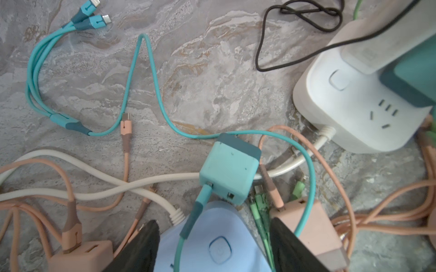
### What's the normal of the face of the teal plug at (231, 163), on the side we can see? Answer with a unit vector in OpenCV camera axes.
x=0.00, y=-0.47, z=-0.88

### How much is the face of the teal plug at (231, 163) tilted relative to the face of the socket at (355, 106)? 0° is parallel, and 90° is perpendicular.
20 degrees

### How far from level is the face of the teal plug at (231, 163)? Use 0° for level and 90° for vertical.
19 degrees

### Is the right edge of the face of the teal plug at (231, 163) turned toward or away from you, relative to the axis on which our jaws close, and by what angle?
toward by 2 degrees

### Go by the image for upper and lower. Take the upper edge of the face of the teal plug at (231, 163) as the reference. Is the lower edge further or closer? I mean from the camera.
closer

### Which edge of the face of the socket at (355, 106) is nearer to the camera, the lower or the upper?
lower

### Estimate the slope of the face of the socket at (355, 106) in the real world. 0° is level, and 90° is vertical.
2 degrees

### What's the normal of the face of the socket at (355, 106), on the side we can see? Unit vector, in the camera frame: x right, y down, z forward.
x=-0.04, y=-0.13, z=-0.99

